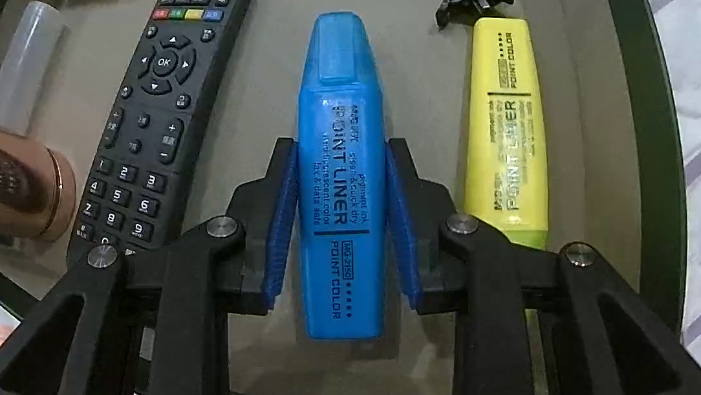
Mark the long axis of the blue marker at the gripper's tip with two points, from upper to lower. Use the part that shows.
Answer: 340,12 and 339,339
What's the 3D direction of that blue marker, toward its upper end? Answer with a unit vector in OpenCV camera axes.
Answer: (0.00, -1.00, 0.08)
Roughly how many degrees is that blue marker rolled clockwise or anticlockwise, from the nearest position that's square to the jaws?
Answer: 0°
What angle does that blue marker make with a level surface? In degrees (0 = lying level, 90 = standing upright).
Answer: 3°
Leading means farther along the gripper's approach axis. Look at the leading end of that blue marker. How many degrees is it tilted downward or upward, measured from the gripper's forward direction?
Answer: 50° upward
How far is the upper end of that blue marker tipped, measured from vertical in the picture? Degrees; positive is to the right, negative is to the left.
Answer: 0
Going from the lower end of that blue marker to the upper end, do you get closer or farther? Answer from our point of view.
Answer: farther
